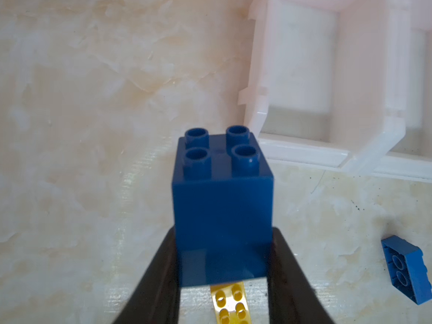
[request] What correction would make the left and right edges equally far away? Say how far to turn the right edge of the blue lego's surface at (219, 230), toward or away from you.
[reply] turn it 5° toward me
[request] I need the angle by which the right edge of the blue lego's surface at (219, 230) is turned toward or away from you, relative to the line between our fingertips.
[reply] 4° away
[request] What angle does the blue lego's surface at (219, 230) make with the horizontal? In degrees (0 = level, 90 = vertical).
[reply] 18°
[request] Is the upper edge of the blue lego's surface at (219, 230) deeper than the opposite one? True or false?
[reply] false
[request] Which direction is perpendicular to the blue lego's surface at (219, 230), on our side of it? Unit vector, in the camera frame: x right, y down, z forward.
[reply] (0.05, 0.43, -0.90)
